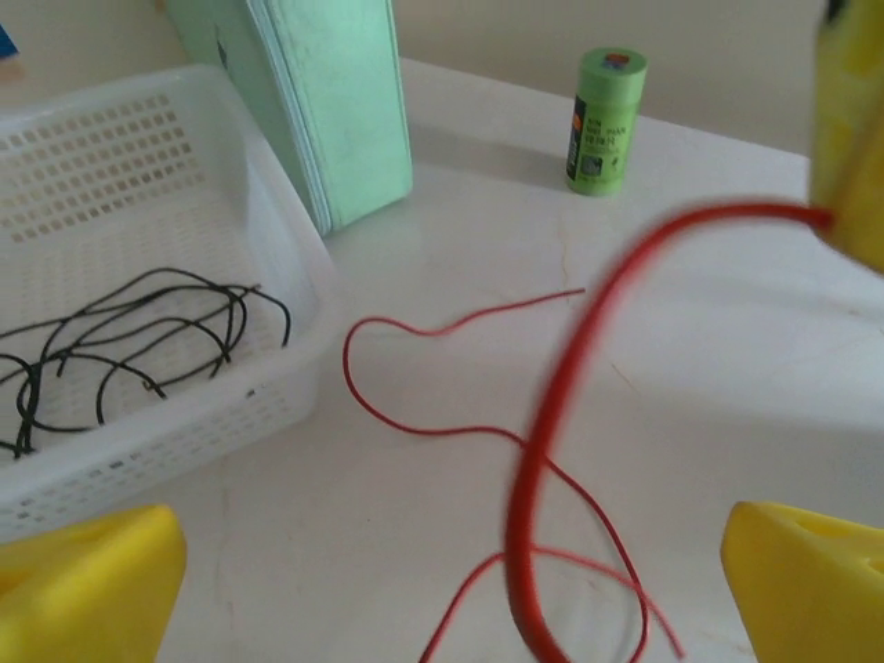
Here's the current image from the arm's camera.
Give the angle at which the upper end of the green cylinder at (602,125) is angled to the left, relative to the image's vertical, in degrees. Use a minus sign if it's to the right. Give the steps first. Ends: upper (617,48); lower (589,195)
Result: -11
